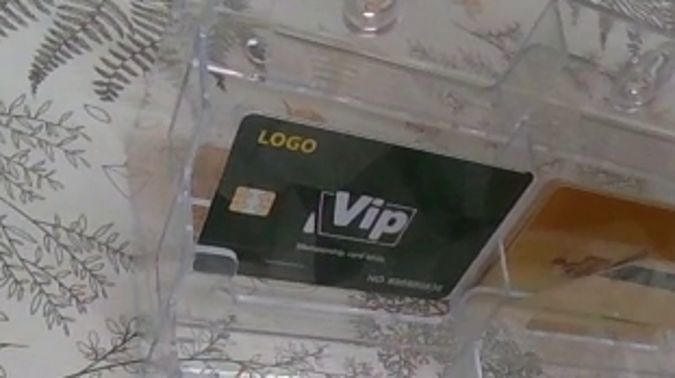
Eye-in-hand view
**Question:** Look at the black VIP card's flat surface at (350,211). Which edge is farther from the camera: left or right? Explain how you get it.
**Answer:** Normal (right, down, forward): x=0.15, y=0.72, z=-0.68
Result: the right edge

